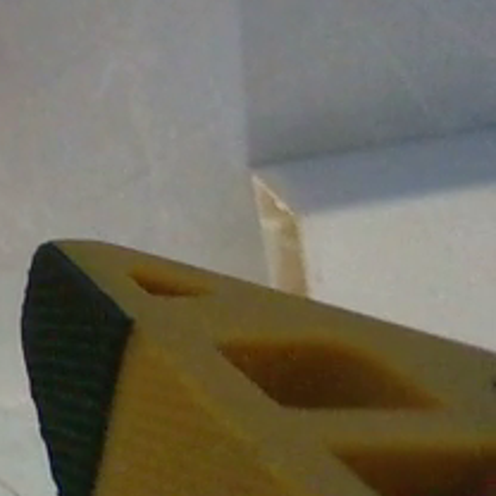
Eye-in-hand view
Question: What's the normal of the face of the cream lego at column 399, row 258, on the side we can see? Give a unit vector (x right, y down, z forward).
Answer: x=0.33, y=0.42, z=-0.85

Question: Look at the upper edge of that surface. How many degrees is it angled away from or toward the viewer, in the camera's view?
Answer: toward by 27 degrees

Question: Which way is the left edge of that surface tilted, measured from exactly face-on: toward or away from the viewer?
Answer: toward

